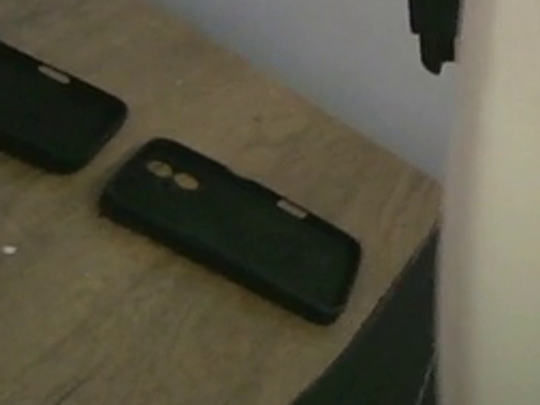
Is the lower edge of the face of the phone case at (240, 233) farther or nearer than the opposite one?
nearer
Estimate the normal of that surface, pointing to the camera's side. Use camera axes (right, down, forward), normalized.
x=0.42, y=-0.72, z=-0.55
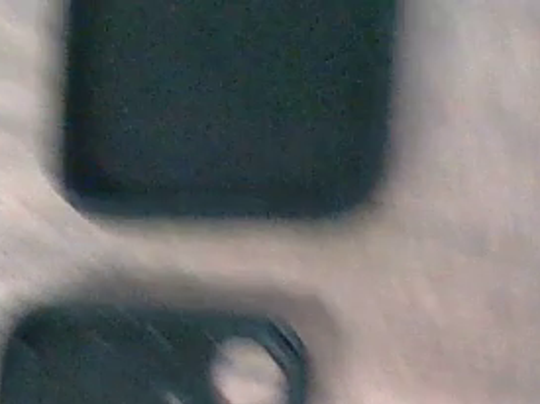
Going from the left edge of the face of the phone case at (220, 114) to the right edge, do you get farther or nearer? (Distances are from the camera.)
nearer
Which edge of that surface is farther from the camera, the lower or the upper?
the upper edge
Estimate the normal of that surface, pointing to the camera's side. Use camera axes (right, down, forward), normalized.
x=-0.14, y=-0.25, z=-0.96
